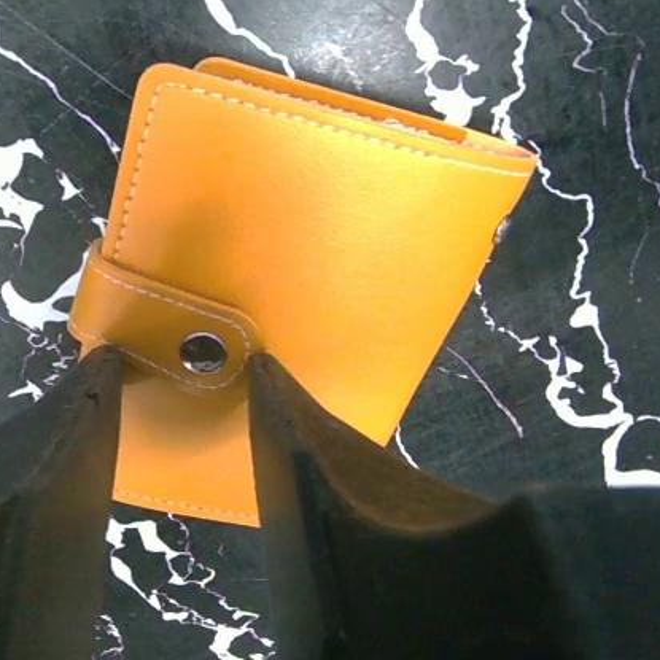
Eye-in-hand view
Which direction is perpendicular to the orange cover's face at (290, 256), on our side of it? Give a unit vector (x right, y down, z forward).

(0.16, 0.51, -0.85)

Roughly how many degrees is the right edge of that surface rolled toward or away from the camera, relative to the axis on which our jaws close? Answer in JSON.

{"direction": "toward", "degrees": 1}

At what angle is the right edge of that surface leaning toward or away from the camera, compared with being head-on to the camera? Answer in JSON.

{"direction": "away", "degrees": 7}

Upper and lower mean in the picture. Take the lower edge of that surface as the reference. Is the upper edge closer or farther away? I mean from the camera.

Closer.

